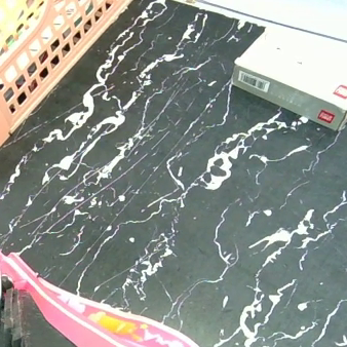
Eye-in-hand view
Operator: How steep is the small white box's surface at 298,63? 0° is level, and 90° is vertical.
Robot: 3 deg.
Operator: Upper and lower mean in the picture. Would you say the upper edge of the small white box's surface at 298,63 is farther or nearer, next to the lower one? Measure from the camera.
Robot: Farther.
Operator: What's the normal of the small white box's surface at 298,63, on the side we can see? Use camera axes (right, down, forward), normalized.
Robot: [-0.03, -0.49, -0.87]
